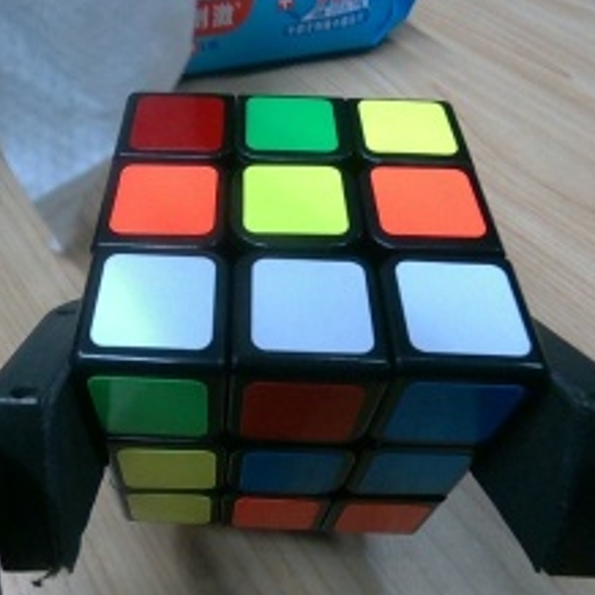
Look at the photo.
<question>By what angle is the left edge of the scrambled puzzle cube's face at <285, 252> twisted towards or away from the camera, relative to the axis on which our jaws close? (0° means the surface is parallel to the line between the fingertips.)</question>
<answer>Away by 1 degree</answer>
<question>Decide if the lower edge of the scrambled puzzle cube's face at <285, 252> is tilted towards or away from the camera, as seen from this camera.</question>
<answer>Towards</answer>
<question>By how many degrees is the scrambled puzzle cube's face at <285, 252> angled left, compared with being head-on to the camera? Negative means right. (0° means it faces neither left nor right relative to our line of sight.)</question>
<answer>-6</answer>
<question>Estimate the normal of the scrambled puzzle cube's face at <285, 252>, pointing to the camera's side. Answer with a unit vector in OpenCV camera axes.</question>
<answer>(0.10, -0.57, -0.82)</answer>
